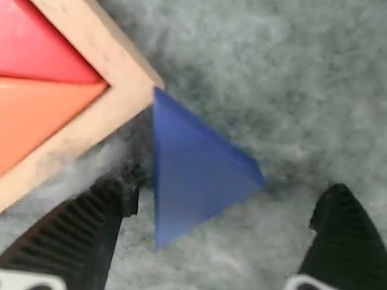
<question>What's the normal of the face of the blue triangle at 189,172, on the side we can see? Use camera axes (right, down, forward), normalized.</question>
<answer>x=0.06, y=0.61, z=-0.79</answer>
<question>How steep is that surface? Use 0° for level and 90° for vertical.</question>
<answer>4 degrees</answer>
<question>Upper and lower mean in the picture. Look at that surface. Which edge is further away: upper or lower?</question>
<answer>lower</answer>
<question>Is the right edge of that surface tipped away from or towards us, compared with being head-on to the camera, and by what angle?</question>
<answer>4 degrees away</answer>
